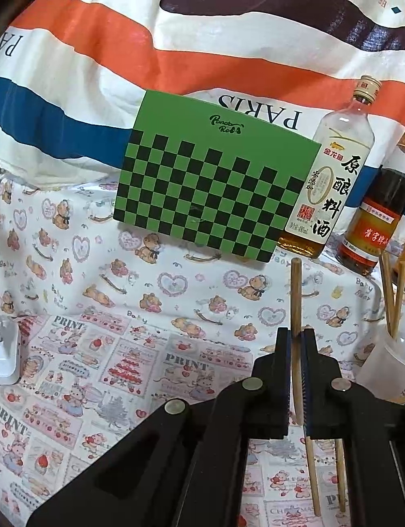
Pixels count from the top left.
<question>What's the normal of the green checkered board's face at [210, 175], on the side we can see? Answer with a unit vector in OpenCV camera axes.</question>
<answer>x=-0.12, y=0.48, z=-0.87</answer>
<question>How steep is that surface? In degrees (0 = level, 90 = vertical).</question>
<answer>86°.</answer>
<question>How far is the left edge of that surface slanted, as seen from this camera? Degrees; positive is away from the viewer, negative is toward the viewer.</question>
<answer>7</answer>
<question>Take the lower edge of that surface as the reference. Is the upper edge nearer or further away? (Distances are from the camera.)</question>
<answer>Nearer.</answer>
